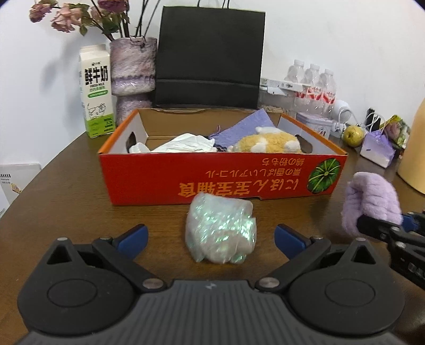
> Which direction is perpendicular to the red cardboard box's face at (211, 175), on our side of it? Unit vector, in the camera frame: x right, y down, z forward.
x=0.16, y=0.55, z=-0.82
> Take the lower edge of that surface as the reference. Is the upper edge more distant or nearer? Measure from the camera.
nearer
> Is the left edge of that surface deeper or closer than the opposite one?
closer
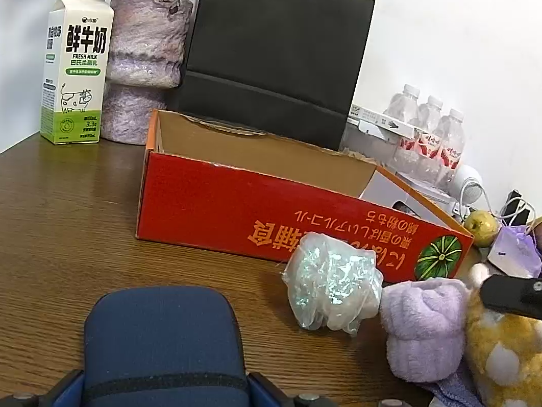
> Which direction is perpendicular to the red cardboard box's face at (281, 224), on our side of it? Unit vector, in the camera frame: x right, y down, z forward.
x=0.23, y=0.42, z=-0.88
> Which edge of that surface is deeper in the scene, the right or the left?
the right edge
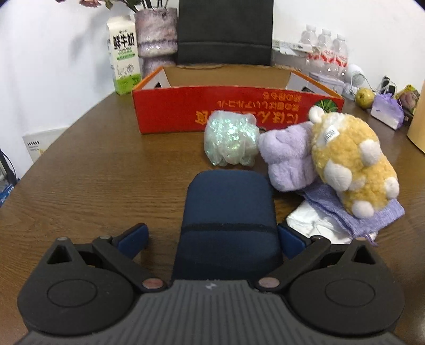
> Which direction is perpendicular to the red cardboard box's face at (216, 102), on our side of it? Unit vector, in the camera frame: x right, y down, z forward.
x=0.05, y=0.67, z=-0.74
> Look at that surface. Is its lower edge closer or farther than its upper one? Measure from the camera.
farther
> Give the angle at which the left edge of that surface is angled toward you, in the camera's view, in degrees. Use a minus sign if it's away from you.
4
